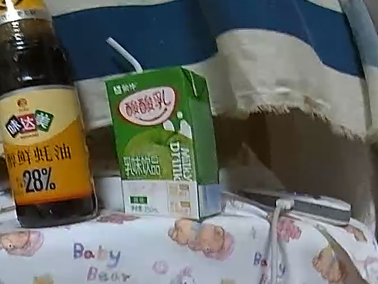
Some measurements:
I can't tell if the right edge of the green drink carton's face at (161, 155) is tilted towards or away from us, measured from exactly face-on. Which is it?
towards us
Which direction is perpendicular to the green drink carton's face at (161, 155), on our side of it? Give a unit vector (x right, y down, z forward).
[-0.44, -0.05, -0.89]
